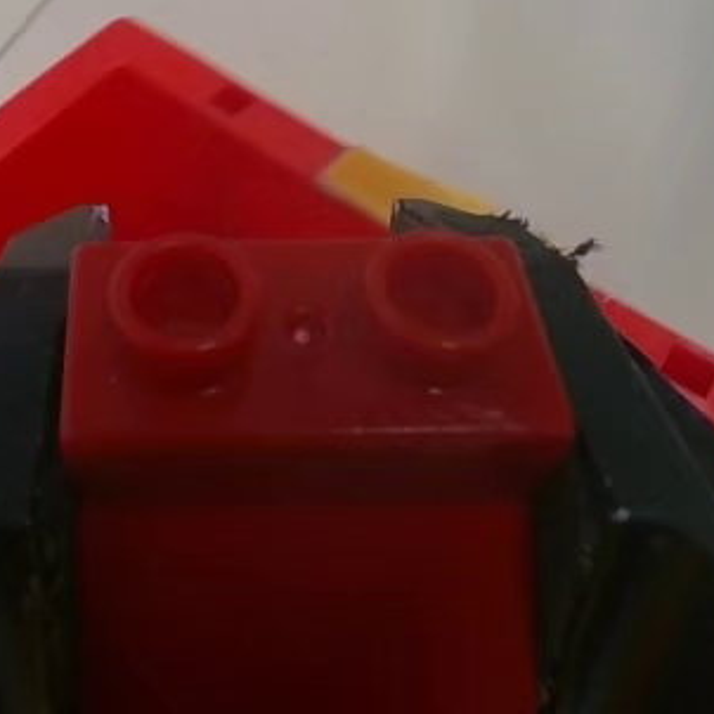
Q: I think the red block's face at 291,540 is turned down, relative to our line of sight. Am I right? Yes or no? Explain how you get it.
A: Normal (right, down, forward): [0.19, 0.53, -0.82]
Result: yes
